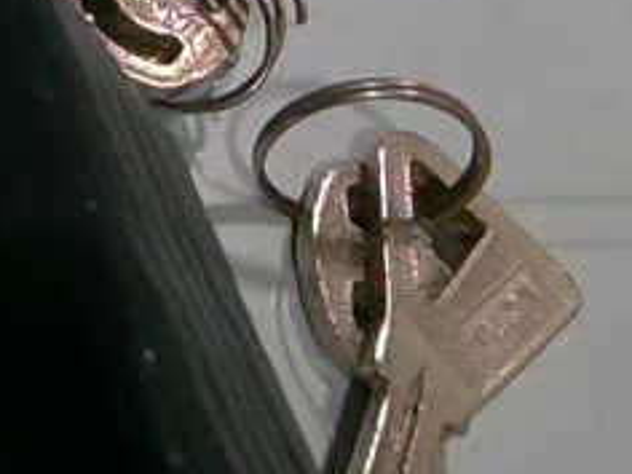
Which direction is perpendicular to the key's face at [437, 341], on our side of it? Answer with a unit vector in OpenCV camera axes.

(0.37, -0.46, -0.81)

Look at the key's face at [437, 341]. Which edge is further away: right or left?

right

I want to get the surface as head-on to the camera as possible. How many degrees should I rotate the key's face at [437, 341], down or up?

turn it down by 27°

